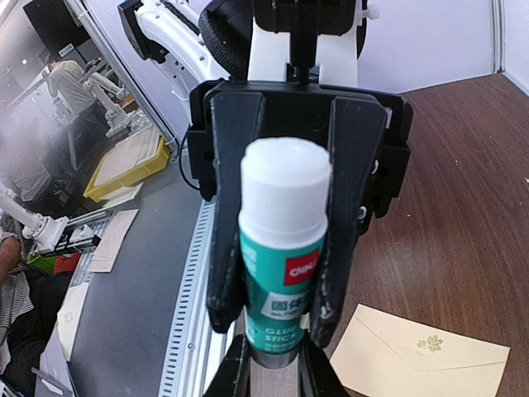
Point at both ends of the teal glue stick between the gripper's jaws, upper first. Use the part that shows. <288, 137> and <271, 367>
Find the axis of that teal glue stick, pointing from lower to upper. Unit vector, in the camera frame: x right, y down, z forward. x=0.02, y=-0.87, z=-0.49
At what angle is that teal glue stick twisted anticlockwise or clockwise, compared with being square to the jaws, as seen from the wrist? 3° clockwise
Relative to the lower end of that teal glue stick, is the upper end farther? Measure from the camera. no
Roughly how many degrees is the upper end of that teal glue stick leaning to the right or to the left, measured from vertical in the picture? 4° to the right
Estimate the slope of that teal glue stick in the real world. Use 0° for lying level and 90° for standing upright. 60°
